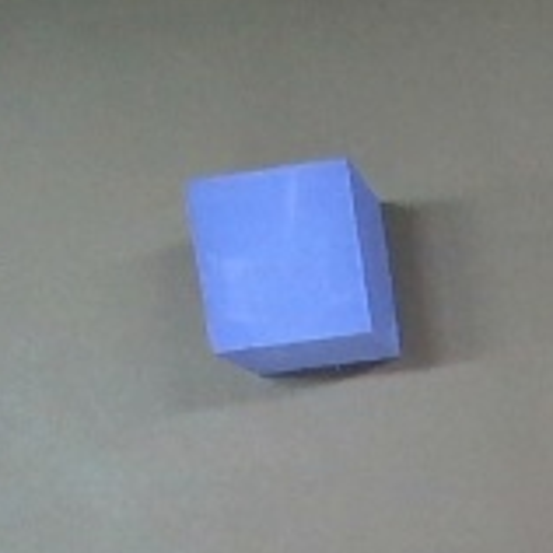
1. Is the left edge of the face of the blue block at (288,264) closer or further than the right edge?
further
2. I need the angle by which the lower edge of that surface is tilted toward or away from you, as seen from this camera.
10° toward
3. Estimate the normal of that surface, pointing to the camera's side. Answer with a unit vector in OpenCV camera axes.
[-0.25, -0.16, -0.96]
